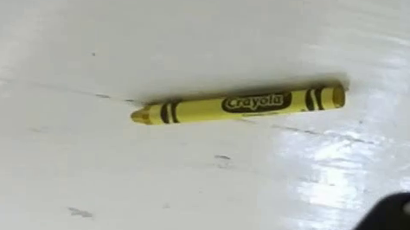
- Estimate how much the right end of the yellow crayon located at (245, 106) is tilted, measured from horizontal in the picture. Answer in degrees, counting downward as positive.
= -5
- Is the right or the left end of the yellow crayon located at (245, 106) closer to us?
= the right end
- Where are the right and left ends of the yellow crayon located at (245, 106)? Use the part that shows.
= (344, 96) and (131, 117)
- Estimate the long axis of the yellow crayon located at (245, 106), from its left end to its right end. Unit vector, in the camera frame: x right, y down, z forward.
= x=0.84, y=-0.07, z=-0.53
